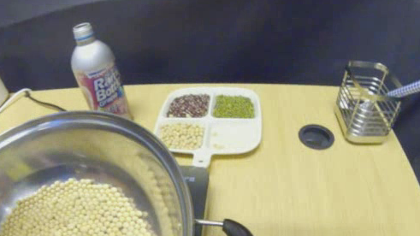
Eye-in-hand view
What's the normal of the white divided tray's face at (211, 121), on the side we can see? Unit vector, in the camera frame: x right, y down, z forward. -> [-0.14, -0.77, -0.63]
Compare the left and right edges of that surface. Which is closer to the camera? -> Right.
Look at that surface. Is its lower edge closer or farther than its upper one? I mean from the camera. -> Closer.
